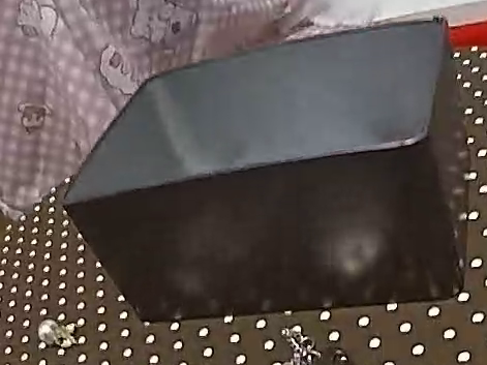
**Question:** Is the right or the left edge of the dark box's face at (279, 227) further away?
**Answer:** The left edge

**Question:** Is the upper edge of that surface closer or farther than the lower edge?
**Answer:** Closer

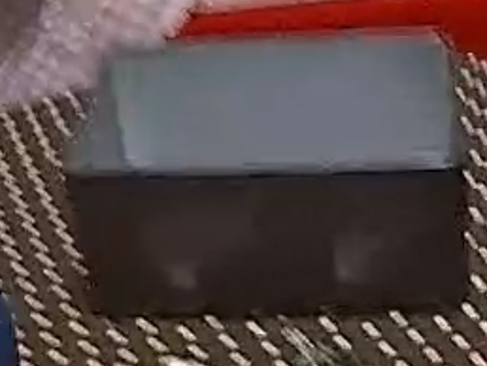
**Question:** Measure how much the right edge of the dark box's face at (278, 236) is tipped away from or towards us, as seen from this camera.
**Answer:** 5 degrees towards us

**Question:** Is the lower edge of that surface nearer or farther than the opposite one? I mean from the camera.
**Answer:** Farther

